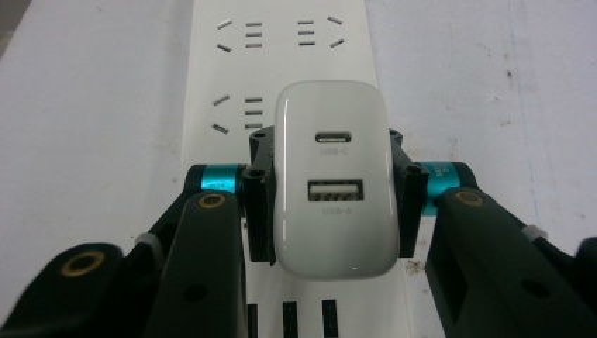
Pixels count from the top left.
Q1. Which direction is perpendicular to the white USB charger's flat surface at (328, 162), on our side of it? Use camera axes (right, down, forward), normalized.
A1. (0.00, -0.30, -0.95)

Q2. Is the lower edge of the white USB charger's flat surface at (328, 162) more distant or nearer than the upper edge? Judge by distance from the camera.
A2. Nearer.

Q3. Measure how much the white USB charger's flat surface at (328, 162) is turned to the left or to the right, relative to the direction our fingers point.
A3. 1° left.

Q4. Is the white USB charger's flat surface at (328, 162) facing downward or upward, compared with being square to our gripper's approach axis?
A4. Up.

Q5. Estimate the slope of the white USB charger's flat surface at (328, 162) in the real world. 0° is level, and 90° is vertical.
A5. 1°.

